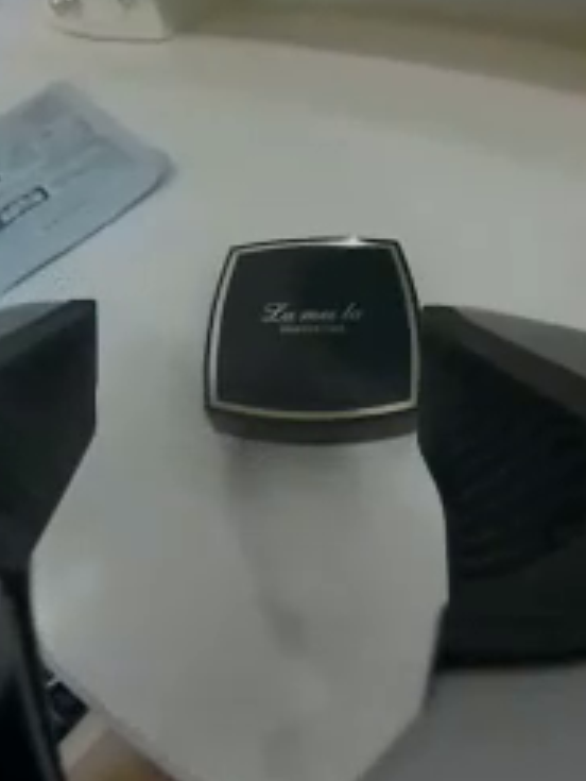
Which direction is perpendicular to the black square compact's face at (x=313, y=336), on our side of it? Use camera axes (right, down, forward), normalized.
(-0.08, -0.37, -0.93)
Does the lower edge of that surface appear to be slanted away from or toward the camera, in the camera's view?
toward
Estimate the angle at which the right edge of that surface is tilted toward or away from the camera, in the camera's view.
toward by 3 degrees
